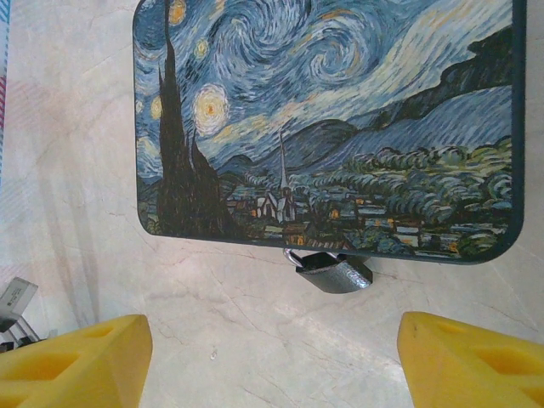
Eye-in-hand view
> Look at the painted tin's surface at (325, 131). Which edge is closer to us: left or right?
The right edge
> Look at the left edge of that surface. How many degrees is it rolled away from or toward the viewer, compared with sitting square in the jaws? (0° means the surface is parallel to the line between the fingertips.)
Away from the viewer by 35°
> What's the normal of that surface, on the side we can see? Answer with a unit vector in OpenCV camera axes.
[-0.58, 0.04, -0.82]
